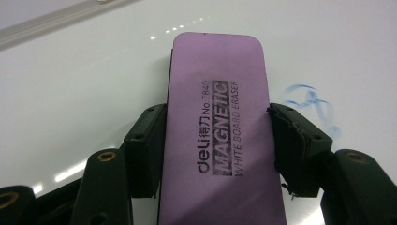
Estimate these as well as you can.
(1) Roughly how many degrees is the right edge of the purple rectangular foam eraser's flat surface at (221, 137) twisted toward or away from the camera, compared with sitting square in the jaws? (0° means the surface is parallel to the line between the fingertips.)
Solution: 4 degrees away from the camera
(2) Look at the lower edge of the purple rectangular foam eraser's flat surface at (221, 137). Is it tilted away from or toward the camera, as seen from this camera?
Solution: Toward the camera
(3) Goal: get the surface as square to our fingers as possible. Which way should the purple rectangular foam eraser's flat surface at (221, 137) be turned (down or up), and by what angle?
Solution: Turn it 40 degrees down
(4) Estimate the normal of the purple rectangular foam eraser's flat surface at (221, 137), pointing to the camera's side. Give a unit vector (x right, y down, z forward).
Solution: (0.06, -0.38, -0.92)
